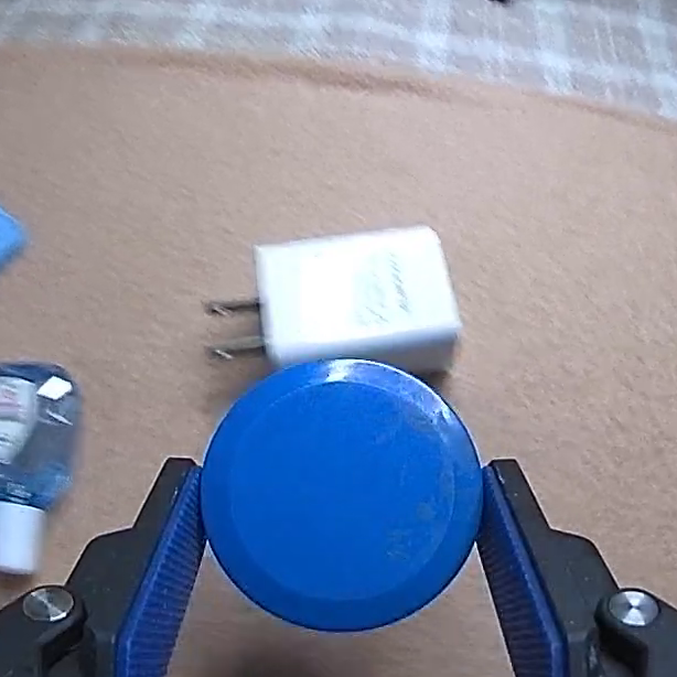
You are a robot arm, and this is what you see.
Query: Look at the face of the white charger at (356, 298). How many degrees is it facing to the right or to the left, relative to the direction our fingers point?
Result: Left by 2°
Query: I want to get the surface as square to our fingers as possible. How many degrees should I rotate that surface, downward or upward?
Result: Turn it down by 44°
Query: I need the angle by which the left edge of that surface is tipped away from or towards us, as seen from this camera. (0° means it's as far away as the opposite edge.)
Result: 0°
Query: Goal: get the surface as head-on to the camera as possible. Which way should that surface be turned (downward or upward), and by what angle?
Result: Turn it down by 29°
